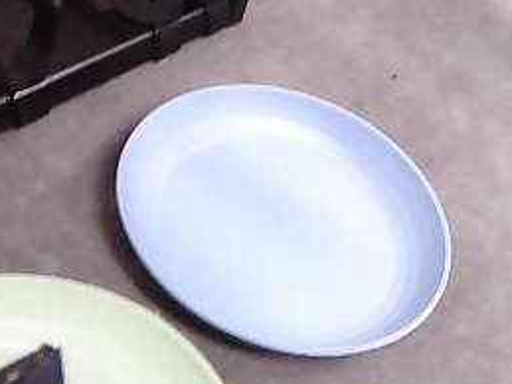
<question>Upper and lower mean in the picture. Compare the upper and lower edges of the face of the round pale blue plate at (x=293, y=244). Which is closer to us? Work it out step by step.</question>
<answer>Normal (right, down, forward): [0.28, -0.64, -0.71]
Result: Lower</answer>
